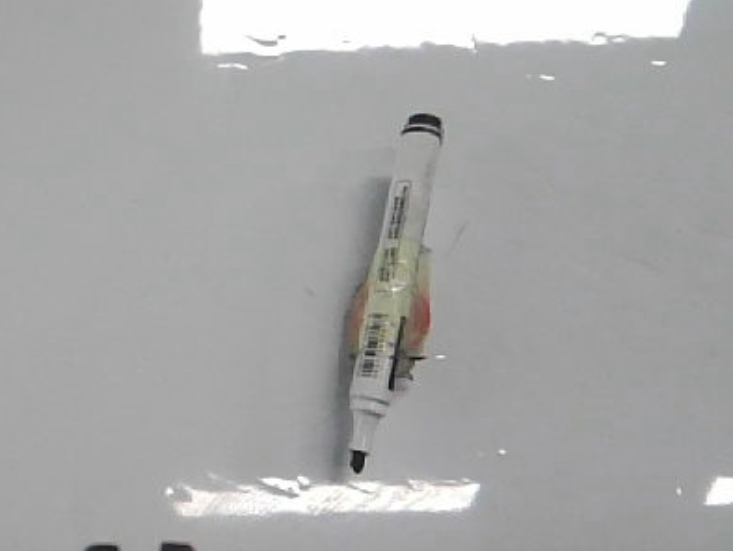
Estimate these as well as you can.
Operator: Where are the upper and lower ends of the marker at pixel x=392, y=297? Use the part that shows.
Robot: x=427, y=114 and x=359, y=472
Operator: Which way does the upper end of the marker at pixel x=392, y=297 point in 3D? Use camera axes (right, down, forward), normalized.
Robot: x=0.17, y=-0.93, z=0.34
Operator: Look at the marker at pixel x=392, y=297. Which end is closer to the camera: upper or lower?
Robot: lower
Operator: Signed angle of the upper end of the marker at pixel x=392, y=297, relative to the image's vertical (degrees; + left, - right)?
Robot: -11
